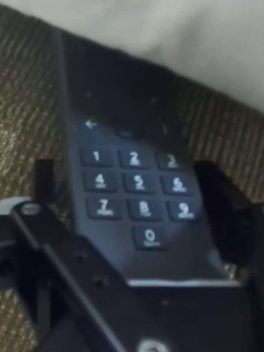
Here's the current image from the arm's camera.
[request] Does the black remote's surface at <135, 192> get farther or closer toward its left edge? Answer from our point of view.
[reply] Closer
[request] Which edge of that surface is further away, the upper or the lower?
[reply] Upper
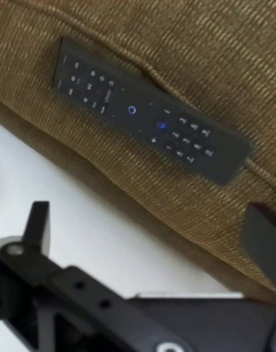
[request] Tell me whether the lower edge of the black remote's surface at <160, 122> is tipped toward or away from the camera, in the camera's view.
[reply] Away
